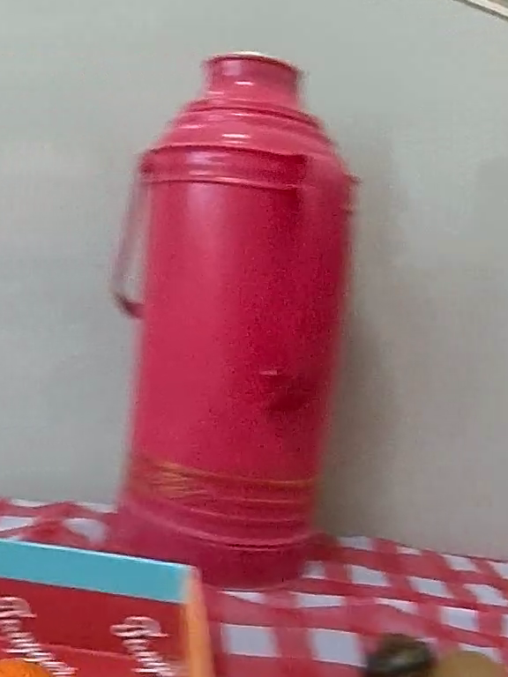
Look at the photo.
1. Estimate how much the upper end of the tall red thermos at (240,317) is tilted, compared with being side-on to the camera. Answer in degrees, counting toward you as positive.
3
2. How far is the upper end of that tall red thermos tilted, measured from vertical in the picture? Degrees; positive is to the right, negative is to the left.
5
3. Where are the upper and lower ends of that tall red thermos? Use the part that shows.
(252,54) and (202,583)
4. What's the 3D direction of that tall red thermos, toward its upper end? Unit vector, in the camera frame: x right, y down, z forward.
(0.14, -0.99, -0.08)
